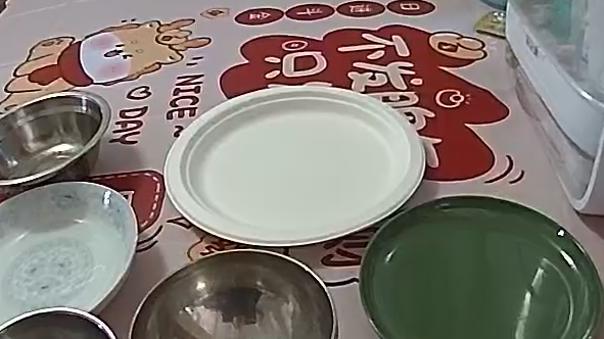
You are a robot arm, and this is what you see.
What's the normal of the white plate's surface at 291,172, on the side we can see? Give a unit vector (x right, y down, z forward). x=-0.09, y=-0.77, z=-0.64
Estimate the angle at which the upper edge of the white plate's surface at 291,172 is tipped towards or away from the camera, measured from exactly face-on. 50 deg away.
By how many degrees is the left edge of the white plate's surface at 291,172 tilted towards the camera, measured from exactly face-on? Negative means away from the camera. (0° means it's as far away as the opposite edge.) -9
